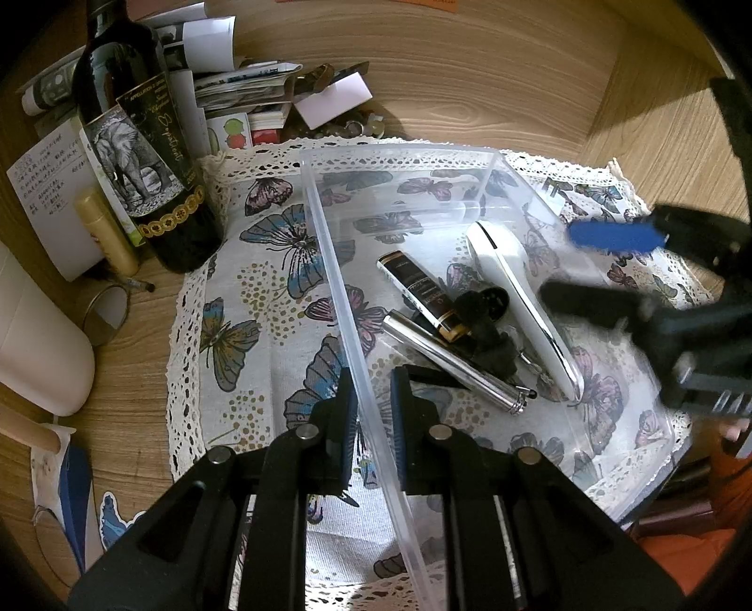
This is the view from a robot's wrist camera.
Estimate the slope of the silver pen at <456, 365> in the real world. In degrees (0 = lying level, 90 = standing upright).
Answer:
1°
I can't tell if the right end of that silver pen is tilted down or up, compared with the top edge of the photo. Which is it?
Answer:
down
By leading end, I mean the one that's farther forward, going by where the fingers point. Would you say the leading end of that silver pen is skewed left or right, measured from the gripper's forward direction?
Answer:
left
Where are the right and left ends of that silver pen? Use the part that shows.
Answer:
<526, 412> and <385, 317>
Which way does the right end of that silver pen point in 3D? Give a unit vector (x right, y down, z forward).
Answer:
x=0.81, y=0.54, z=-0.24
